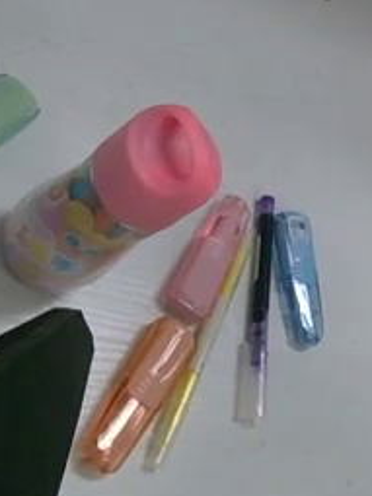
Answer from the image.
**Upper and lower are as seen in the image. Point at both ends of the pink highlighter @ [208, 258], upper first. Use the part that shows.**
[238, 198] and [177, 318]

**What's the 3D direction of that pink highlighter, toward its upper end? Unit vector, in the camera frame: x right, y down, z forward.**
x=0.37, y=-0.70, z=0.60

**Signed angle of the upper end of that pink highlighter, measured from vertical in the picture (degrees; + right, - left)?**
27

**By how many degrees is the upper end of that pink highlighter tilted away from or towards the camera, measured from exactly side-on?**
38° away

